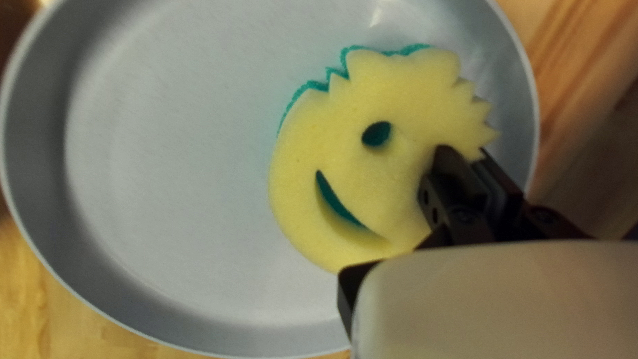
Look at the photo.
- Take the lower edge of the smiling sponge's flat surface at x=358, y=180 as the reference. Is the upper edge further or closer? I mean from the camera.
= Closer
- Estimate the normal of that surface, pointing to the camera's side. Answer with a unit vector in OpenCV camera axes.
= [0.05, 0.40, -0.92]
